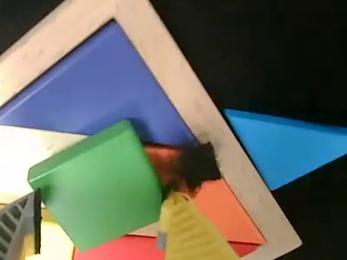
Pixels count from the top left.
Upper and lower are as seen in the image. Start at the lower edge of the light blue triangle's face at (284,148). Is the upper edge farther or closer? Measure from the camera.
Closer
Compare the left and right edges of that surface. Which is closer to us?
The left edge
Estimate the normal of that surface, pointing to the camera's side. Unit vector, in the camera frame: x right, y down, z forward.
[0.22, 0.47, -0.85]
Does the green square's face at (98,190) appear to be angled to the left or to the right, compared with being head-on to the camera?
To the right
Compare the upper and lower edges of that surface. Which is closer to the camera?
The upper edge
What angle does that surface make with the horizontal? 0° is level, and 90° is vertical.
4 degrees
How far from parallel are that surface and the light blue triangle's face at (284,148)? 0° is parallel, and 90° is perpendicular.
5 degrees
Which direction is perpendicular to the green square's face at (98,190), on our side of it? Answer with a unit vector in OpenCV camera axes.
[0.29, 0.41, -0.86]
